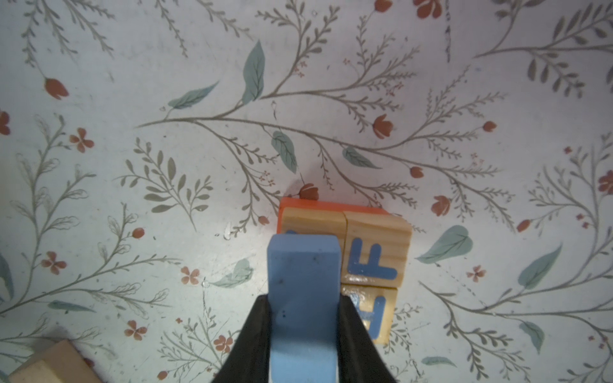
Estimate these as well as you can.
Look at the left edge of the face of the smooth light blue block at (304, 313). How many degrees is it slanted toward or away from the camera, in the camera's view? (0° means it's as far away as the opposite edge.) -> 0 degrees
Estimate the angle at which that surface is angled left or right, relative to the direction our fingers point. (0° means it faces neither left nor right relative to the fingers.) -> 1 degree left
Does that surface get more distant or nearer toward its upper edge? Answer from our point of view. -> Nearer
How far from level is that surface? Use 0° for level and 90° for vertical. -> 1 degree
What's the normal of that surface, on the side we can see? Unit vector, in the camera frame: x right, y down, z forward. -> [0.01, 0.19, -0.98]
